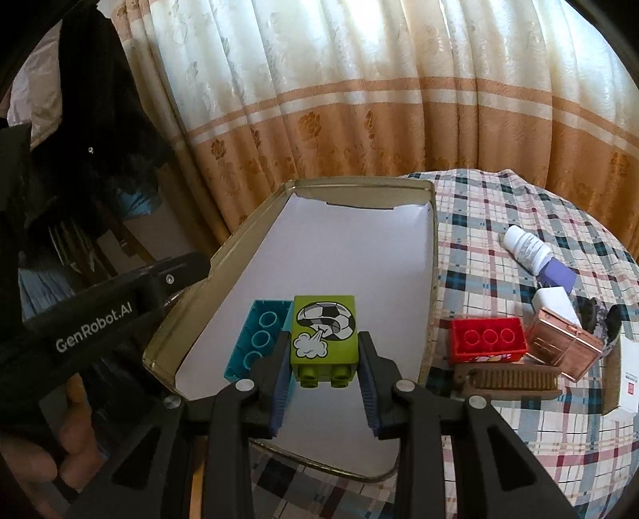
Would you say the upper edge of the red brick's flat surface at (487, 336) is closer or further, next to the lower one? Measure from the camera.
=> further
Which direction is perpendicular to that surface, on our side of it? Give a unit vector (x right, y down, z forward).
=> (-0.24, -0.68, -0.69)
